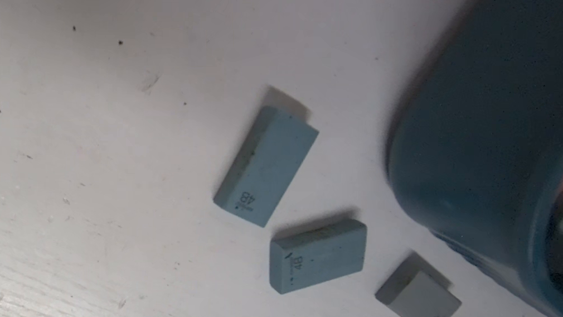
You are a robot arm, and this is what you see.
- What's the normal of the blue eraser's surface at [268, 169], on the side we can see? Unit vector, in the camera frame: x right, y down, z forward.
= [0.58, 0.24, -0.78]
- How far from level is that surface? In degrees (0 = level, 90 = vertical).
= 1°
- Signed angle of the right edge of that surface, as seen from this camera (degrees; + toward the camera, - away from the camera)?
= -36
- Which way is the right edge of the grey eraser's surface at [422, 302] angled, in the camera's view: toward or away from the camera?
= away from the camera
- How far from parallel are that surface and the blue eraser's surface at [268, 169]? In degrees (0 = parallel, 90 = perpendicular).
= 1°
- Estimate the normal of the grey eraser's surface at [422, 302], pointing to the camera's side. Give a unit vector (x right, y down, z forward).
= [0.58, 0.25, -0.78]
